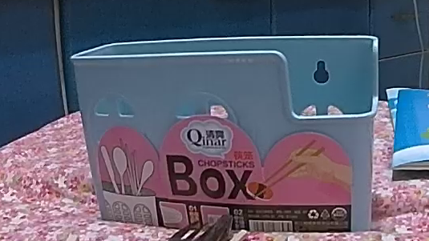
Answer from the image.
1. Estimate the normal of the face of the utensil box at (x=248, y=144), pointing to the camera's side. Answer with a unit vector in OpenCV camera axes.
(-0.27, 0.28, -0.92)
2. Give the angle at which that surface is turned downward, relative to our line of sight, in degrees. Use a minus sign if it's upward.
20
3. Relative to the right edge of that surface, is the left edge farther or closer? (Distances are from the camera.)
Farther.
